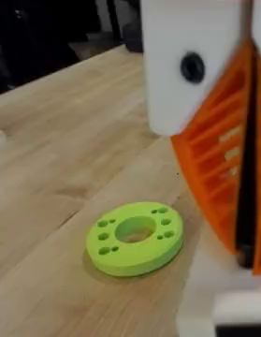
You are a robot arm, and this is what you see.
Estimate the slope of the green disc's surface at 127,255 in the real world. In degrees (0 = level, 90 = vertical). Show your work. Normal (right, down, forward): [-0.17, -0.81, -0.56]
Up: [-0.17, -0.82, -0.55]
Result: 1°
